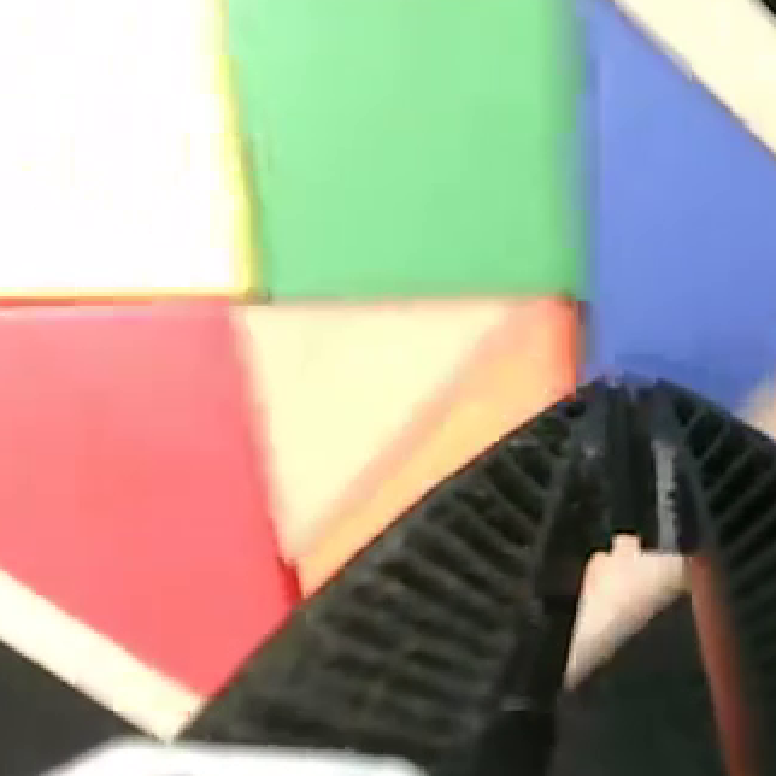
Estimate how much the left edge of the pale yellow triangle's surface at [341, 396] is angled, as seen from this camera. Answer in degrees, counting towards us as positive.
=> -18
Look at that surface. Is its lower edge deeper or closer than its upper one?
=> deeper
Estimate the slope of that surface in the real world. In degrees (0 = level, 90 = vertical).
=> 1 deg
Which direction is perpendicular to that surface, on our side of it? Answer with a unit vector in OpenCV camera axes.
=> [-0.24, 0.44, -0.87]
